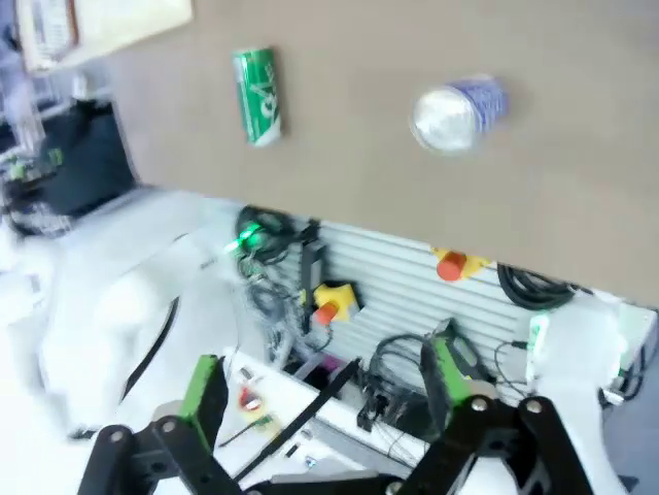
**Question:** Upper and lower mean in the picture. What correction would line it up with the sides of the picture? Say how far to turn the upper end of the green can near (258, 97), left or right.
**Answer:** Turn it 5 deg right

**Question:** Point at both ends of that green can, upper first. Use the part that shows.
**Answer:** (255, 48) and (262, 145)

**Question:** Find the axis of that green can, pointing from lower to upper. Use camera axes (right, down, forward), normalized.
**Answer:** [-0.04, -0.87, -0.48]

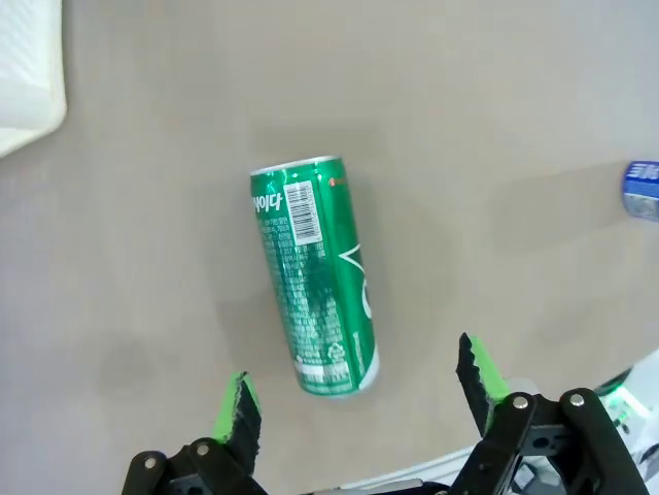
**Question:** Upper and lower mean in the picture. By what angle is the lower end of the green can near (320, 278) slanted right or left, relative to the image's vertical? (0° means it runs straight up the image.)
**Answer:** 10 deg right

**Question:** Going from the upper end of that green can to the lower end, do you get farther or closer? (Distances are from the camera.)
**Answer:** Farther

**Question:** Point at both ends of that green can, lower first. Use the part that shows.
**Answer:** (342, 395) and (299, 160)

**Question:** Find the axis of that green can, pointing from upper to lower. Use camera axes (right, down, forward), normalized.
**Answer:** [0.16, 0.97, 0.20]

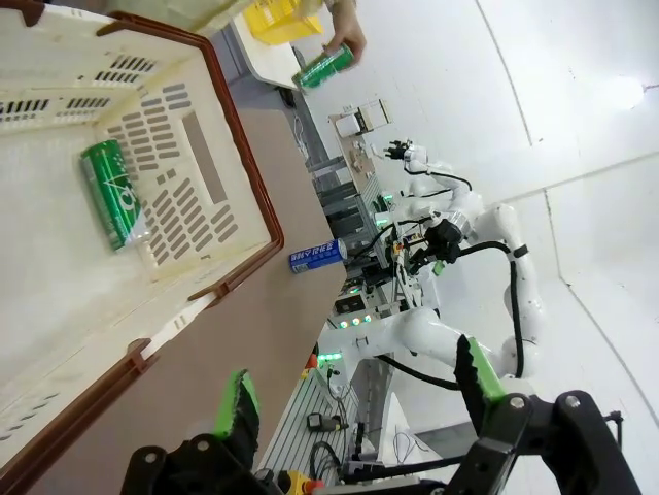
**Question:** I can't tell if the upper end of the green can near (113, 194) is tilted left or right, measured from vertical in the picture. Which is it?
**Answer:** Left

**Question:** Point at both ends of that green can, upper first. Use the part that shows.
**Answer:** (97, 143) and (131, 244)

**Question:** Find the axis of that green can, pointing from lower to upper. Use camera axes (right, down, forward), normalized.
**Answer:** [-0.33, -0.93, -0.19]

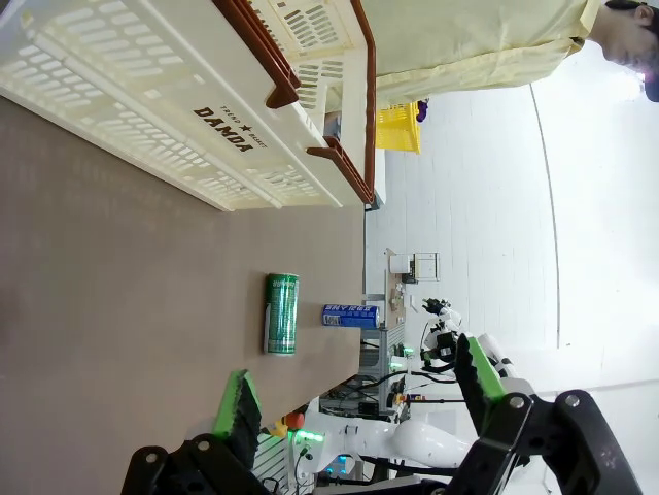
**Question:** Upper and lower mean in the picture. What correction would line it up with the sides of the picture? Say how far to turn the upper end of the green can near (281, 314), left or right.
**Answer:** Turn it 3 deg left

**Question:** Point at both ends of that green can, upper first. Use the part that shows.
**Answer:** (284, 274) and (279, 354)

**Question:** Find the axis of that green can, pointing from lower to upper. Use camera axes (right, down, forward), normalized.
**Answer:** [0.06, -0.99, 0.15]

